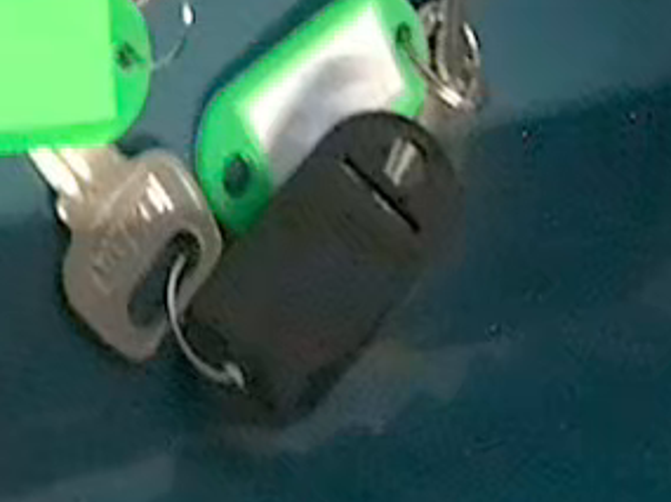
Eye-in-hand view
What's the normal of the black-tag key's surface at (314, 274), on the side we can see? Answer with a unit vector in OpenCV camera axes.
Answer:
(0.65, -0.05, -0.76)
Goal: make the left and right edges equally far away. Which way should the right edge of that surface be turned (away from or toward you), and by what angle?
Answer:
Turn it toward me by 40°.
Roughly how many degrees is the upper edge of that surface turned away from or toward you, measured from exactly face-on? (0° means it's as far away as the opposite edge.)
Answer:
Away by 3°.
